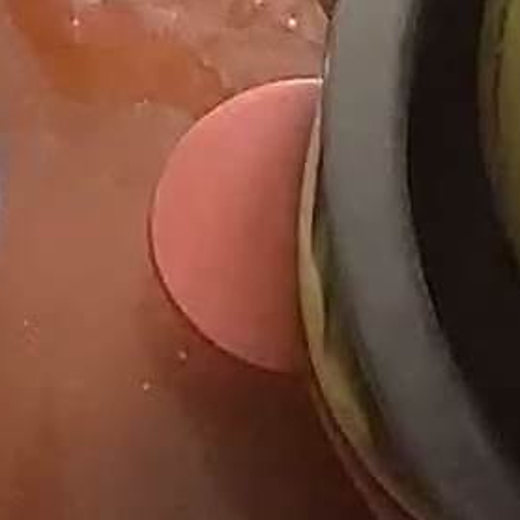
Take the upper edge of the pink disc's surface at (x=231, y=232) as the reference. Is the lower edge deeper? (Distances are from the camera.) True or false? false
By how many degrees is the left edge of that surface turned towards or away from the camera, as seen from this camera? towards by 3°
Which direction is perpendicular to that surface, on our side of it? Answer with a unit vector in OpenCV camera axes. [0.07, -0.33, -0.94]
